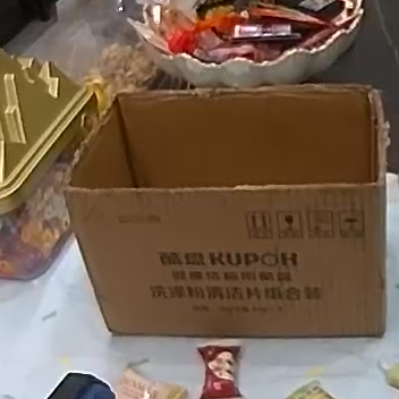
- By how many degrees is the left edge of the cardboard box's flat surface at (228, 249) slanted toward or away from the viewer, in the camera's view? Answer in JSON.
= {"direction": "away", "degrees": 12}
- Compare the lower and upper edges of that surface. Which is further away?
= Lower
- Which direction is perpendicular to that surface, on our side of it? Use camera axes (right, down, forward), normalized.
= [-0.19, 0.61, -0.77]
